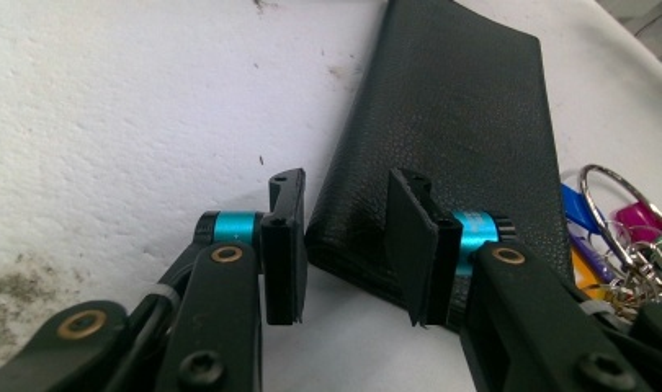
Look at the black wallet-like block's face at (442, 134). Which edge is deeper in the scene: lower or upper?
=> the upper edge
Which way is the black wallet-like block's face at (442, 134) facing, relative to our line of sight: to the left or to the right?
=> to the right
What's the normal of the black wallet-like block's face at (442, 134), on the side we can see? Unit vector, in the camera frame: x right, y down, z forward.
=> x=0.33, y=-0.50, z=-0.80
